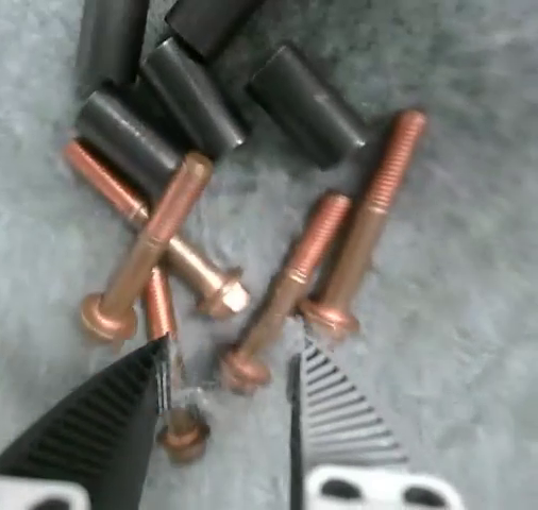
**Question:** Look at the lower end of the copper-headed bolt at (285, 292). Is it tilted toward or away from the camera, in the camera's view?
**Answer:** away from the camera

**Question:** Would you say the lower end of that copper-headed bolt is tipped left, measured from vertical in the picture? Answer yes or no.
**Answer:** yes

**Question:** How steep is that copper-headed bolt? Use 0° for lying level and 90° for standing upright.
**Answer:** 0°

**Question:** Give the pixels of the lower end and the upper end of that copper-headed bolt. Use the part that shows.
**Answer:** (230, 388) and (342, 194)

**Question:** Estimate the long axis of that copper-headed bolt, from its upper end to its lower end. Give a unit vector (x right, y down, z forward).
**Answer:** [-0.44, 0.83, 0.35]

